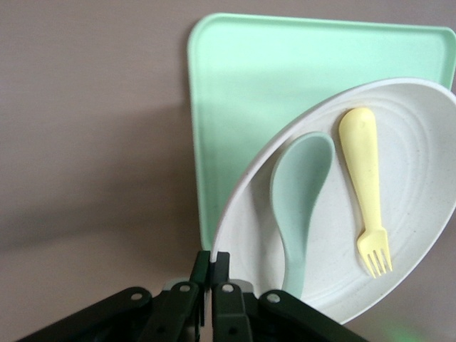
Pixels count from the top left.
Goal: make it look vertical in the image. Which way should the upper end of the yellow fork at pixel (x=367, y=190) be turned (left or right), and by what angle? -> turn it right by 7°
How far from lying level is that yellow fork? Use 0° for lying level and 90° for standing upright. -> 3°
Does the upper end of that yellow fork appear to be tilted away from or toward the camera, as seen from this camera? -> toward
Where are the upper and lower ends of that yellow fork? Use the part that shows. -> (x=356, y=107) and (x=377, y=278)
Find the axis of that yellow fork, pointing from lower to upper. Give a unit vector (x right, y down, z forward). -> x=-0.33, y=-0.84, z=-0.43
